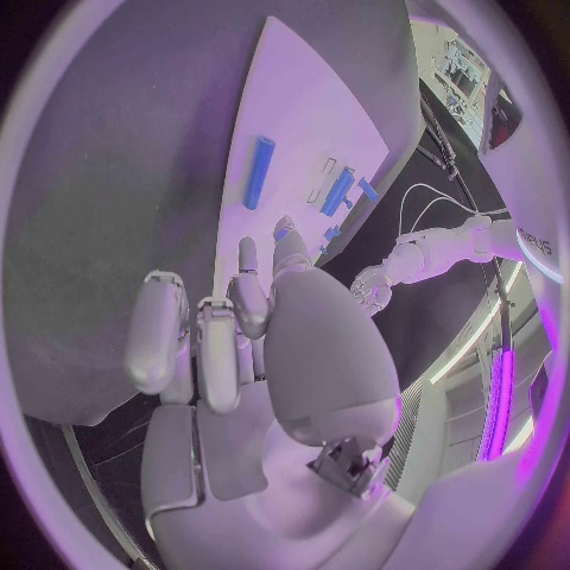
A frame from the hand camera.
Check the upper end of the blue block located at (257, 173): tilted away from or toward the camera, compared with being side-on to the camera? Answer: toward the camera
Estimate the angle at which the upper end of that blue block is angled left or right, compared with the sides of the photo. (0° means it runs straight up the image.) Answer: right by 14°
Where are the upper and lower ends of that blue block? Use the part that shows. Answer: (267, 138) and (249, 209)
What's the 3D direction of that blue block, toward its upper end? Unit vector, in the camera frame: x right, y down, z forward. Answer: (0.37, -0.57, -0.73)
